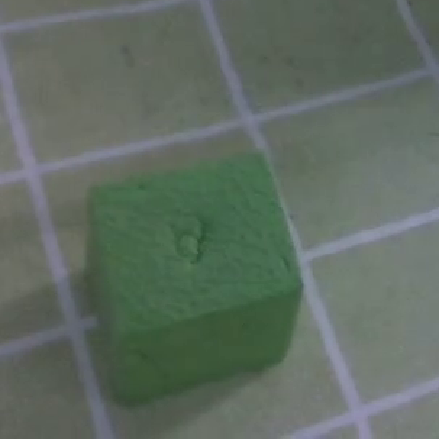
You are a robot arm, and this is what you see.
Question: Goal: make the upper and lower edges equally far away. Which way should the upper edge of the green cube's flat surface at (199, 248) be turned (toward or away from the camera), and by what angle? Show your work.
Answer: Normal (right, down, forward): (0.04, -0.48, -0.88)
Result: Turn it toward the camera by 27 degrees.

